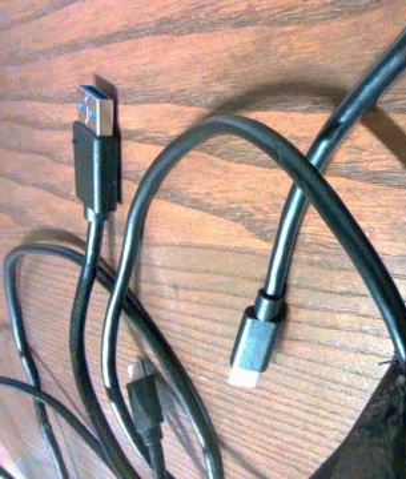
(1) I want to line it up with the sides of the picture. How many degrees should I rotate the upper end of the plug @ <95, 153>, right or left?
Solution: turn it 2° right
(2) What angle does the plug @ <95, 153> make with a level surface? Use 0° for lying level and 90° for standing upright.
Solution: 2°
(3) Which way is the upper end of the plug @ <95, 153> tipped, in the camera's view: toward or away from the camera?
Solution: toward
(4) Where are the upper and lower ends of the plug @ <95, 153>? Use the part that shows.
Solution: <92, 87> and <98, 217>
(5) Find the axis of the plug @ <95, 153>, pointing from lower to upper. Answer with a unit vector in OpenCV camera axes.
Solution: [0.06, -0.87, -0.50]
